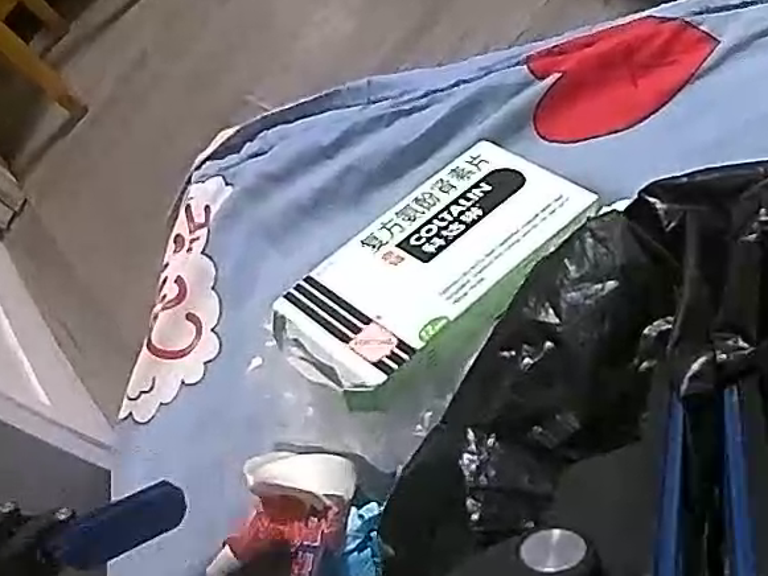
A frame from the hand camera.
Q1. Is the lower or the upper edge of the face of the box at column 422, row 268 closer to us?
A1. The lower edge

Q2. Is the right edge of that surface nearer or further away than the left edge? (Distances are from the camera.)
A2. Nearer

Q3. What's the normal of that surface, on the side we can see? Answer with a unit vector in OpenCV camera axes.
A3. x=-0.26, y=-0.70, z=-0.67

